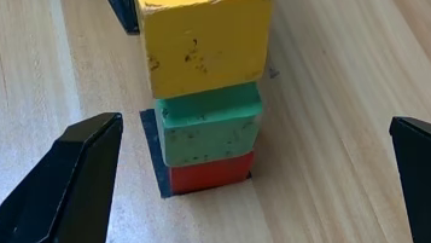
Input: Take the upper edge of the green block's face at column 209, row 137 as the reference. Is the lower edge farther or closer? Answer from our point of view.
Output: Farther
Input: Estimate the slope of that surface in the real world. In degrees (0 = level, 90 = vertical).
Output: 86°
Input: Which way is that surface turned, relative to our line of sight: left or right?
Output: Right
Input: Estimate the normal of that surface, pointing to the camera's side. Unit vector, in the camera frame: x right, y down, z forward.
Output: x=0.21, y=0.84, z=-0.50
